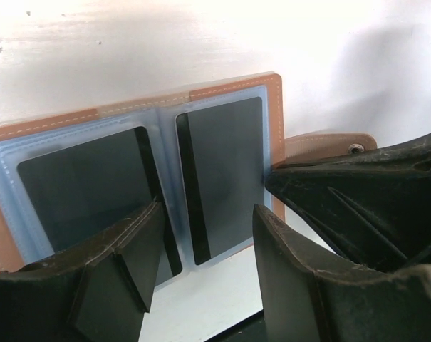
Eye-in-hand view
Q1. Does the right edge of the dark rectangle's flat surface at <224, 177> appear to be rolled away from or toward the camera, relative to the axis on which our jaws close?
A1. away from the camera

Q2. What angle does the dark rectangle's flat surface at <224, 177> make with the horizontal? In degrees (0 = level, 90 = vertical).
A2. 1°

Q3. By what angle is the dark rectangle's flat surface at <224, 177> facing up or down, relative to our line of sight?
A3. down by 20°

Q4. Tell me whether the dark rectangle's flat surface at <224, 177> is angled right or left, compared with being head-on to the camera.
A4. right

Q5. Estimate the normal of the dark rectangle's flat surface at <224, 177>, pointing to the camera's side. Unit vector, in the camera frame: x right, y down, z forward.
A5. (0.47, 0.29, -0.84)

